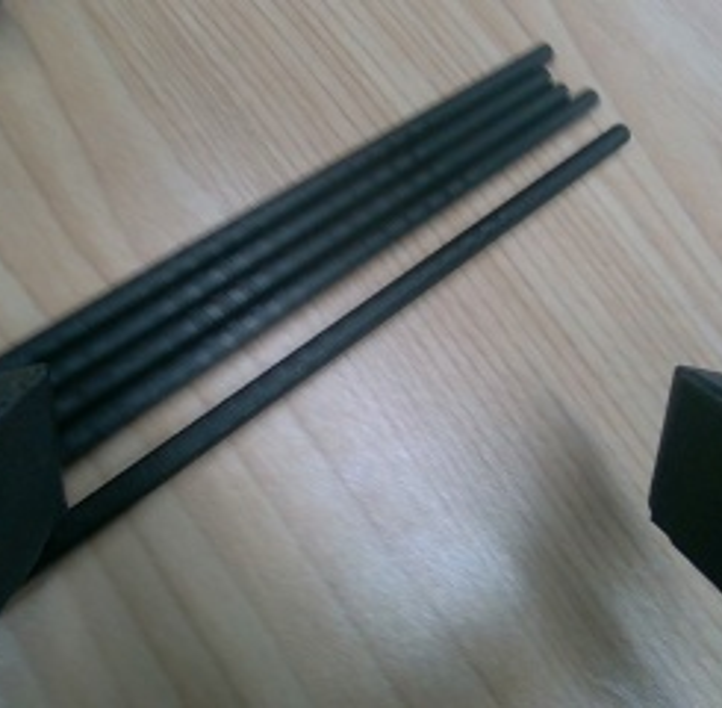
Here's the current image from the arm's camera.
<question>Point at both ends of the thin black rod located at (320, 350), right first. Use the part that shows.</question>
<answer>(627, 132) and (24, 560)</answer>
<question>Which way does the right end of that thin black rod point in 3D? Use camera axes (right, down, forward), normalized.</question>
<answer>(0.76, -0.55, 0.34)</answer>
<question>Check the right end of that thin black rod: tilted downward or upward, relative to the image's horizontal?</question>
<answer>up</answer>
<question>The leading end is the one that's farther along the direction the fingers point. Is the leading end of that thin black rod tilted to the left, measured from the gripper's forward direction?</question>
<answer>no</answer>
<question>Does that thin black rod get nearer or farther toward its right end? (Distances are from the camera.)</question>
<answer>farther</answer>
